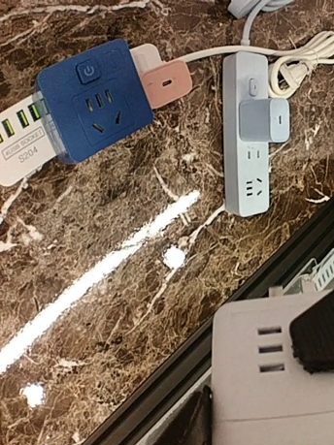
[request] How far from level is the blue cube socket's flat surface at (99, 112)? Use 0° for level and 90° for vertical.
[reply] 2 degrees
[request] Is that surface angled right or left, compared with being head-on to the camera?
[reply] right
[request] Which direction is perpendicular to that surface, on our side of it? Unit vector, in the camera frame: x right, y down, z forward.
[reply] (0.43, 0.16, -0.89)
